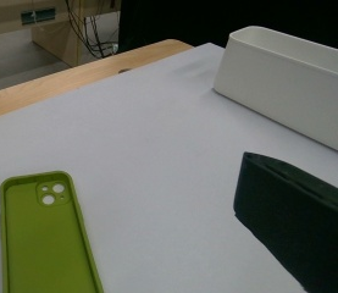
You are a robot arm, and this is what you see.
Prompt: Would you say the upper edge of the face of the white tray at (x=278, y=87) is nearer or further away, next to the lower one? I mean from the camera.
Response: Nearer.

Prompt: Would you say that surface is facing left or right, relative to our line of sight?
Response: Left.

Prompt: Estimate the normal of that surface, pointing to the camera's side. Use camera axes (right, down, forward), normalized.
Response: (-0.61, 0.42, -0.68)

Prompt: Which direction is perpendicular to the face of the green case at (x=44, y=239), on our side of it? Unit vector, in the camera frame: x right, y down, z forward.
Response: (0.28, -0.74, -0.62)

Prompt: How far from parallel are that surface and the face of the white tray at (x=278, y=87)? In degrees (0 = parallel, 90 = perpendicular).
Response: 87°.

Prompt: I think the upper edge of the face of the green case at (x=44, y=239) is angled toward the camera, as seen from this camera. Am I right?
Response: No.

